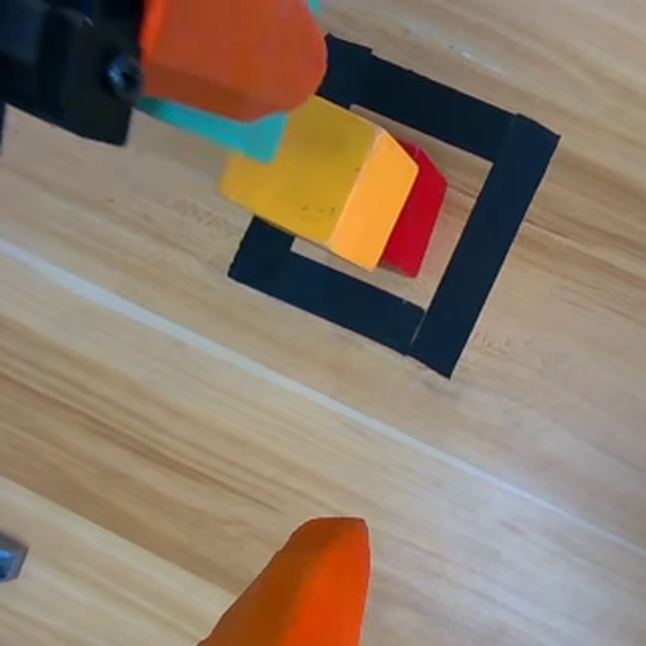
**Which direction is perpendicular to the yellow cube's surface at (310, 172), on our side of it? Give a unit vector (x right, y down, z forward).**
x=-0.38, y=-0.12, z=-0.92

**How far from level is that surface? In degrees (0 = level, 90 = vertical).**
1°

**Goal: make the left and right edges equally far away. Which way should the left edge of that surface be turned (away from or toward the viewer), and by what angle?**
Turn it toward the viewer by 23°

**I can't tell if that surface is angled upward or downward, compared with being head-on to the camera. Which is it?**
Upward

